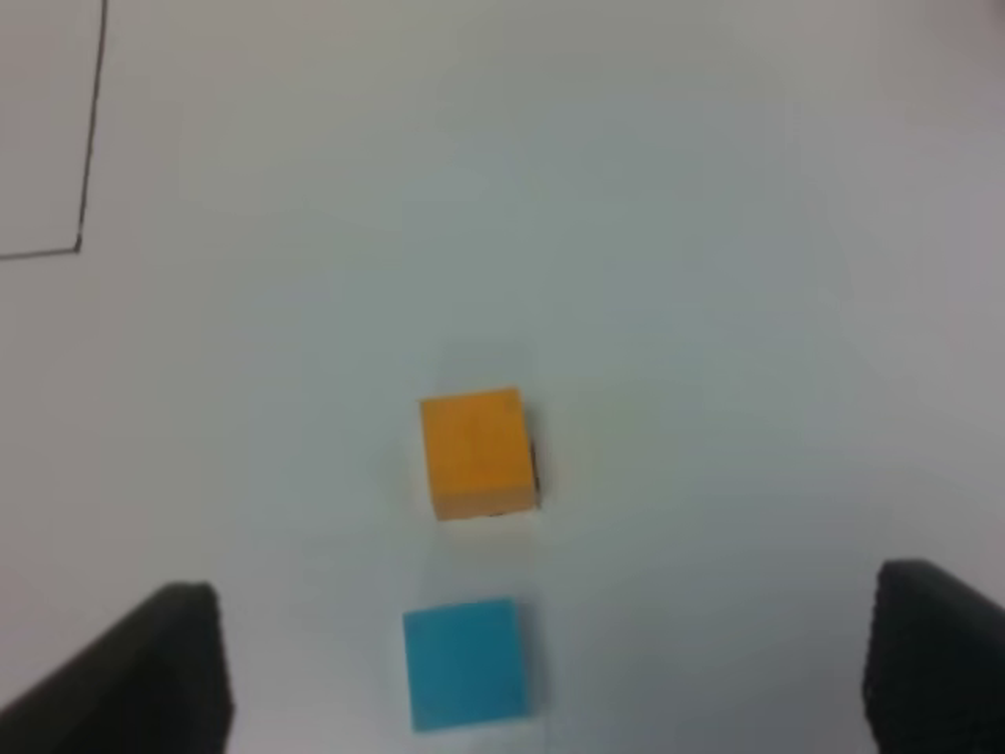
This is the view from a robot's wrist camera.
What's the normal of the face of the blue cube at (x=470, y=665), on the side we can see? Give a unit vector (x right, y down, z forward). [0.02, -0.40, -0.91]
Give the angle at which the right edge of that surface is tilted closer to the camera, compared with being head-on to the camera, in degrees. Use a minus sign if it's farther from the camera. 0
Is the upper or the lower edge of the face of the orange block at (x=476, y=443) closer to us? lower
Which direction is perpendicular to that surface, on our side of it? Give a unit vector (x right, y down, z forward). [0.00, -0.41, -0.91]
